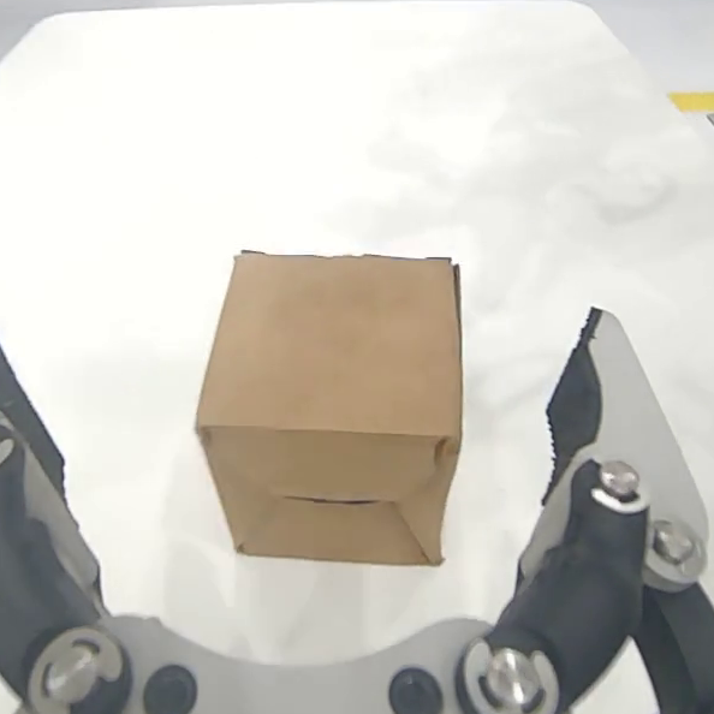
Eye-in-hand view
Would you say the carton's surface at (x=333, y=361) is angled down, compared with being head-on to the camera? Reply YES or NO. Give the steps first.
Normal (right, down, forward): x=0.01, y=-0.57, z=-0.82
Result: NO
